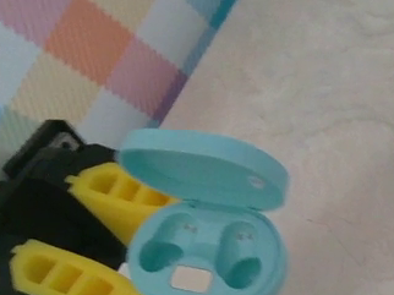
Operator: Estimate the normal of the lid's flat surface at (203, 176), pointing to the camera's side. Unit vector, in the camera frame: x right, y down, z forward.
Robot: (-0.35, 0.82, -0.46)
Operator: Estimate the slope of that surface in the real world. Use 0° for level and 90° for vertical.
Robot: 82 deg
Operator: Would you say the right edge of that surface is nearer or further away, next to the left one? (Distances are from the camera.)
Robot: nearer
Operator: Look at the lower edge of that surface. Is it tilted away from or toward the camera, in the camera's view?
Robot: away
